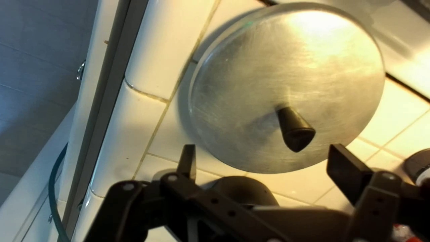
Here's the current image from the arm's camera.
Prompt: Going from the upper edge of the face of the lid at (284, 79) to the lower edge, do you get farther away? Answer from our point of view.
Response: Yep.

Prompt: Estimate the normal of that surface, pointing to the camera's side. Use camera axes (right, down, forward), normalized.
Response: x=0.04, y=0.60, z=-0.80

